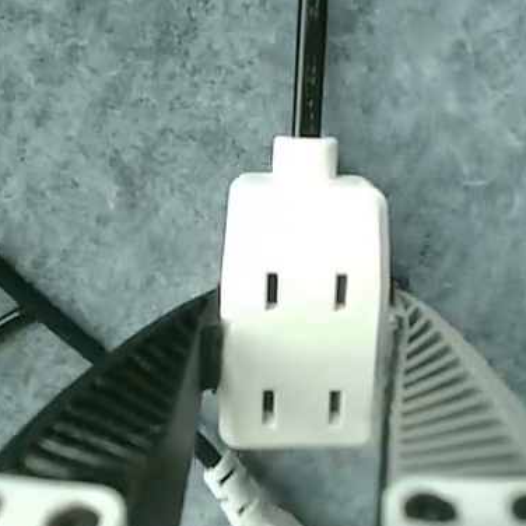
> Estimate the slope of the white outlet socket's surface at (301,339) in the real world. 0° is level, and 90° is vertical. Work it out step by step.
Normal (right, down, forward): x=-0.06, y=0.25, z=-0.97
Up: x=-0.13, y=0.31, z=-0.94
Result: 6°
